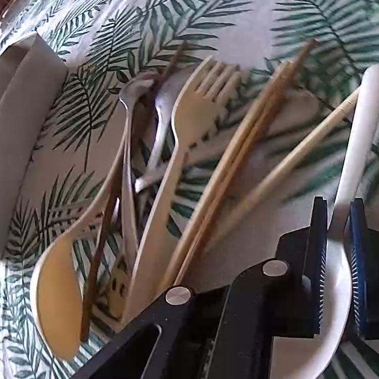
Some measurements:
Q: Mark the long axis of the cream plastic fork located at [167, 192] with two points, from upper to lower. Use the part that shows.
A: [217, 58] and [138, 331]
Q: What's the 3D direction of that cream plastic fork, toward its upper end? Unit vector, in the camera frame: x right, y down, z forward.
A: [0.30, -0.94, 0.17]
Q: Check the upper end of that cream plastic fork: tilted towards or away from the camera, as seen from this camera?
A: away
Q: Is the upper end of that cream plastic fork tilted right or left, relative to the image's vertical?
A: right
